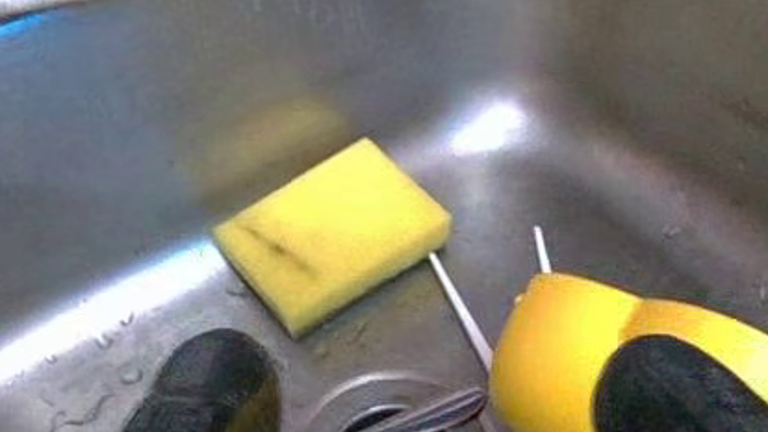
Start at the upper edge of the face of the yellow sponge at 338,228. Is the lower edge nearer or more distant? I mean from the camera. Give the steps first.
Normal (right, down, forward): x=-0.02, y=-0.53, z=-0.85
Result: Nearer

